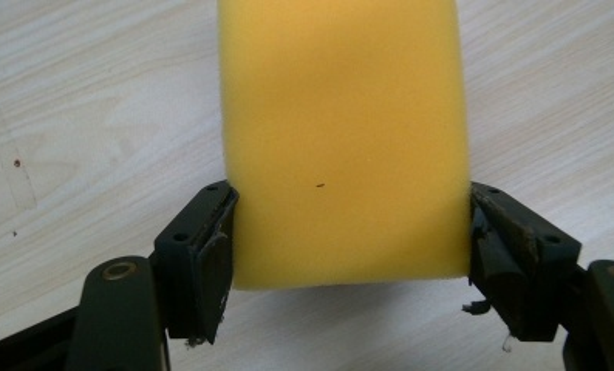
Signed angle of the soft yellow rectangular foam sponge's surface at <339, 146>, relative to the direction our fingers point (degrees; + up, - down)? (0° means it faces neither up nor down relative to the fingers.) 20
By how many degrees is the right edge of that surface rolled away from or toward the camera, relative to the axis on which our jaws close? 2 deg toward the camera
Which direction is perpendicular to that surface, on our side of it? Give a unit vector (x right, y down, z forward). (-0.08, -0.04, -1.00)
